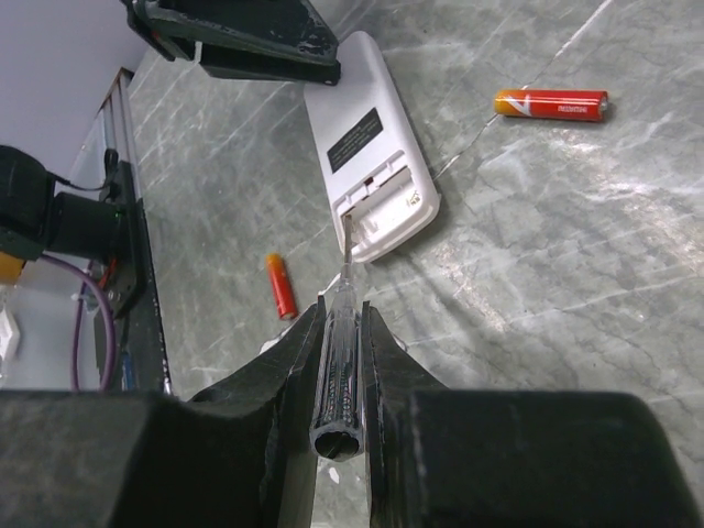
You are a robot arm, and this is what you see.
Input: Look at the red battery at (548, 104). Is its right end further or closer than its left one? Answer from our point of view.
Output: closer
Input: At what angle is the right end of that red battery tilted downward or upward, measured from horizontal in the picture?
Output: downward by 3 degrees
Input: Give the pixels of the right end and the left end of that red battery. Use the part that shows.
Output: (607, 107) and (494, 102)
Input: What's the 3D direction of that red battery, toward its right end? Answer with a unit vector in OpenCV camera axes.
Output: (0.66, 0.29, -0.69)
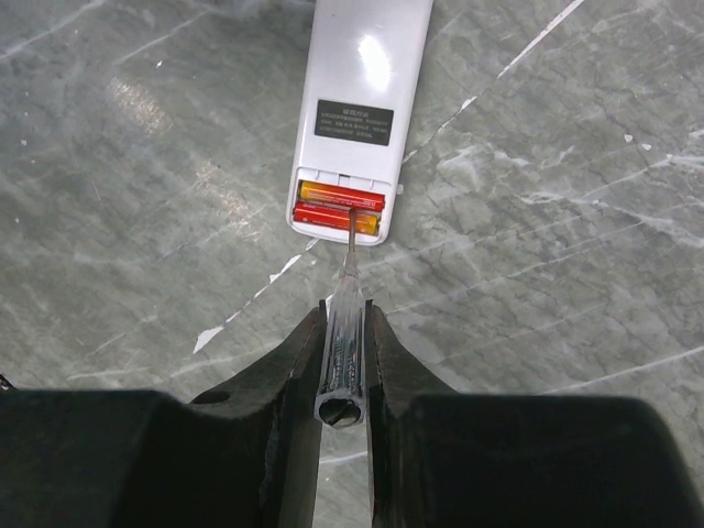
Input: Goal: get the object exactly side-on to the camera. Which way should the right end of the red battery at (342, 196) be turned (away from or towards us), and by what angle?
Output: turn it away from us by 3 degrees
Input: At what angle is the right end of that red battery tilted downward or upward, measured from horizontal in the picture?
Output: downward by 10 degrees
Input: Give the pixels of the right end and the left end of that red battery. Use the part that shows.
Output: (384, 204) and (300, 189)
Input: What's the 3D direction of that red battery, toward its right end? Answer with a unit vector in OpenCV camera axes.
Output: (0.98, 0.17, -0.01)
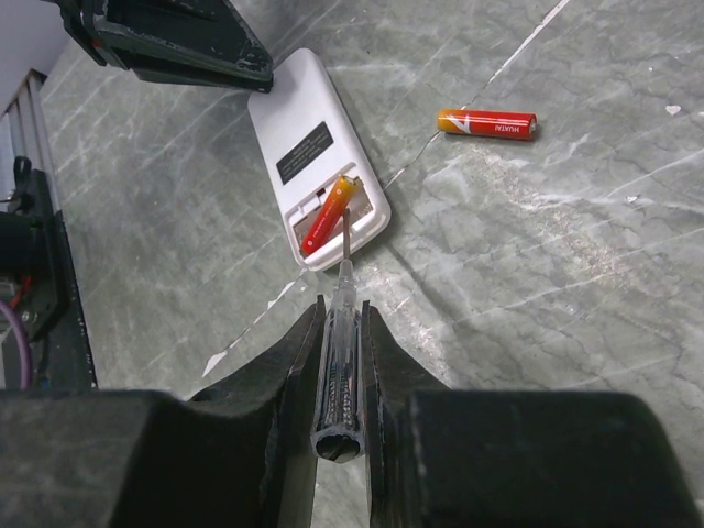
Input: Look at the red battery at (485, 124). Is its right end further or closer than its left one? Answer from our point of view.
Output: closer
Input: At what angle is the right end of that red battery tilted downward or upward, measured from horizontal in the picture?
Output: downward by 4 degrees
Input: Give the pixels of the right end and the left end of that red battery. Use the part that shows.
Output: (536, 127) and (436, 120)
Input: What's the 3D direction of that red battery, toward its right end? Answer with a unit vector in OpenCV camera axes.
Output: (0.77, 0.25, -0.59)
